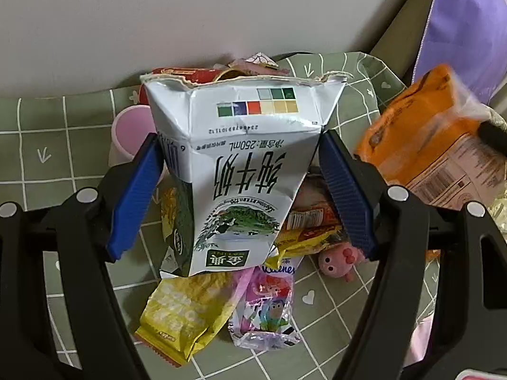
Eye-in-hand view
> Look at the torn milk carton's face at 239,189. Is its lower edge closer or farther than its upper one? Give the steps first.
Normal (right, down, forward): [0.25, 0.74, -0.62]
Result: farther
